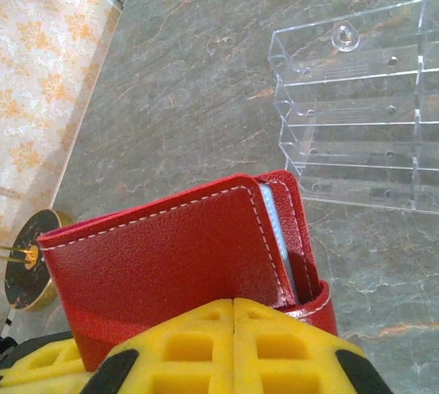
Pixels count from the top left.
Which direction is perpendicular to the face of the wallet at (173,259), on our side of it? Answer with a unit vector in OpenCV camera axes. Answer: x=-0.09, y=0.24, z=-0.97
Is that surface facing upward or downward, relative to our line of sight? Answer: Downward.
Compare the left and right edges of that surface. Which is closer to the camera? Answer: The right edge.
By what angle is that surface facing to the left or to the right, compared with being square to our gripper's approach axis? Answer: To the left by 2 degrees.
